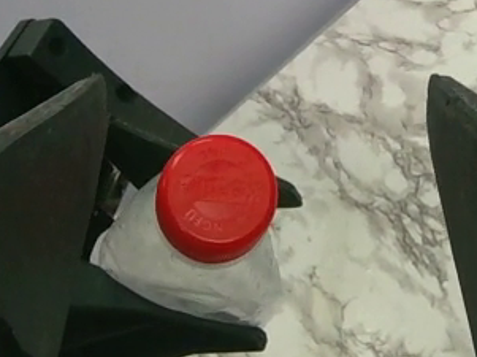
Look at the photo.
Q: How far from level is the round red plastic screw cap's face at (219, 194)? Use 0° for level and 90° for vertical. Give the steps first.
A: Normal (right, down, forward): (0.14, -0.27, -0.95)
Up: (-0.34, -0.54, -0.77)
Result: 34 degrees
